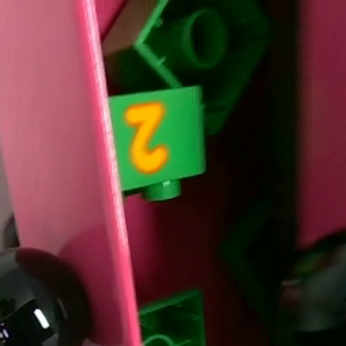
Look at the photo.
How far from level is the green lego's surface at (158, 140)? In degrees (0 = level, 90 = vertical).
3 degrees
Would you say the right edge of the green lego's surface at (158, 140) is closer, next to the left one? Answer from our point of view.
no
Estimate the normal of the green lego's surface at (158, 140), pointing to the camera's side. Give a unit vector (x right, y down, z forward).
[0.67, 0.05, -0.74]
